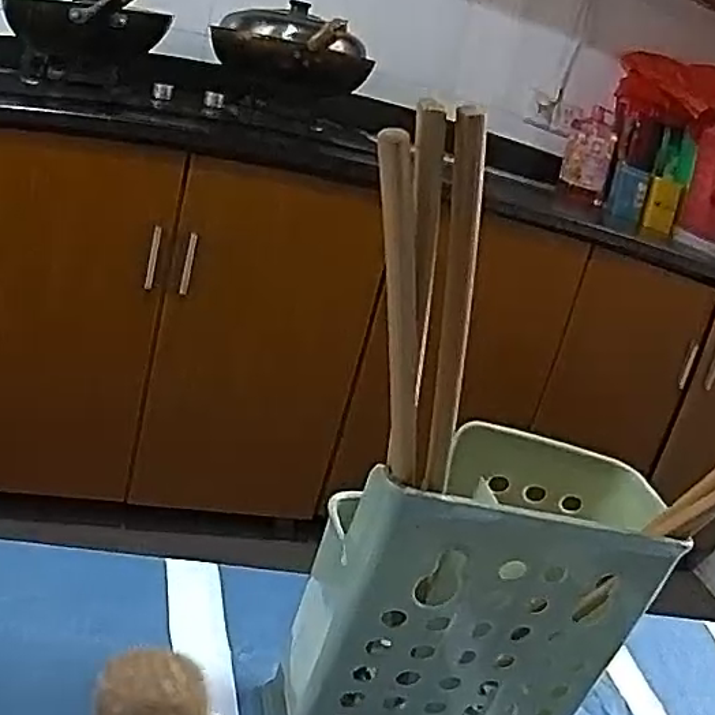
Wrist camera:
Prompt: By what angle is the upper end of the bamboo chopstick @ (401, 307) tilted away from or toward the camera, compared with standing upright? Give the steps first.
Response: Ends: upper (393, 130); lower (401, 484)
Axis, lower to upper (right, down, forward): [-0.04, -0.78, -0.62]
Up: [0.28, -0.91, -0.29]
Result: 23° toward

